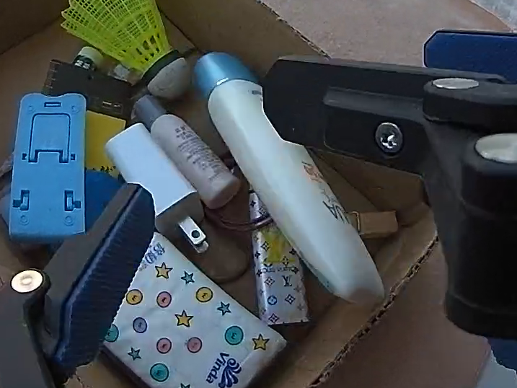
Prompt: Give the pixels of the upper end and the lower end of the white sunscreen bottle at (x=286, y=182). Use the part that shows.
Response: (x=202, y=56) and (x=374, y=305)

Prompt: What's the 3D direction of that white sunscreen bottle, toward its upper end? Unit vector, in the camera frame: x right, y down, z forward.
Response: x=-0.48, y=-0.77, z=0.41

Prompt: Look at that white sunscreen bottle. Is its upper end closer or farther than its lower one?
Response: Farther.

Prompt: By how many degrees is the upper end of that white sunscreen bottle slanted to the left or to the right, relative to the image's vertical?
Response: 35 deg left.

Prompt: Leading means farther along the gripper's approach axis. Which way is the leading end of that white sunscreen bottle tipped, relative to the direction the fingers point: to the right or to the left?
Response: Left.

